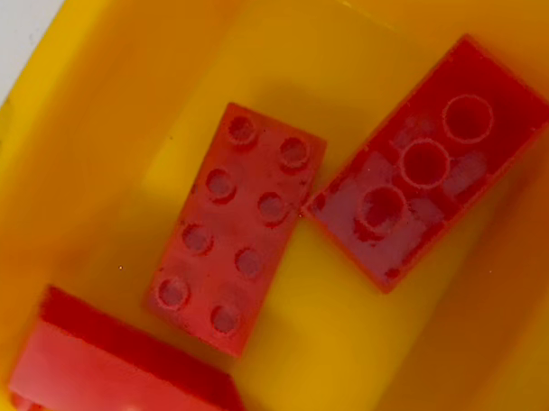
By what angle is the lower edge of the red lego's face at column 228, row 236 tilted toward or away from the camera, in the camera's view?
Toward the camera by 6 degrees

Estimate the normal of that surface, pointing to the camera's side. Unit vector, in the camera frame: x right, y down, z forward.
(0.06, -0.15, -0.99)

